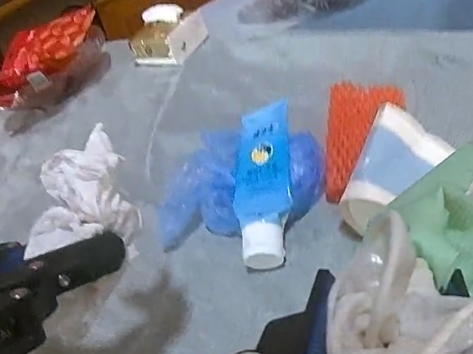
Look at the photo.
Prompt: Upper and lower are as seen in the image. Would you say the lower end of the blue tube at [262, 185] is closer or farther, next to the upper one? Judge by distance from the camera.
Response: closer

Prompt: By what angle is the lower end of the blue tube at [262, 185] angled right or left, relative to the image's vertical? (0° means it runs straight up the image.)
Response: 0°

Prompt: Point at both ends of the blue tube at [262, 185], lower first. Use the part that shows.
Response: [264, 270] and [264, 99]

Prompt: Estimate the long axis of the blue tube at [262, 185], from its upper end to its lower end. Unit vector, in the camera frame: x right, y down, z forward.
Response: x=-0.04, y=0.80, z=-0.60

